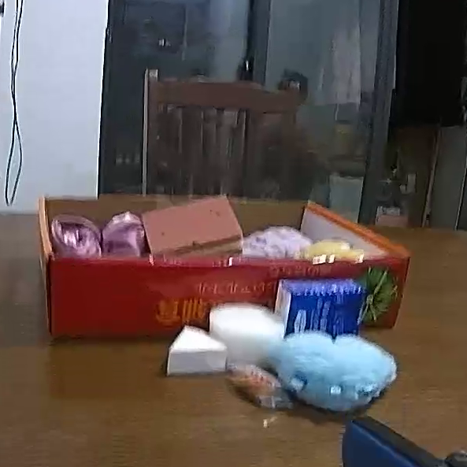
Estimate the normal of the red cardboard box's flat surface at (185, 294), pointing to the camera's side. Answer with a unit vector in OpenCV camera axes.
(0.31, 0.30, -0.90)
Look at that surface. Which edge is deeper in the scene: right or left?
Right
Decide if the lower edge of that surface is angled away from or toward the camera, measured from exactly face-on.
Away
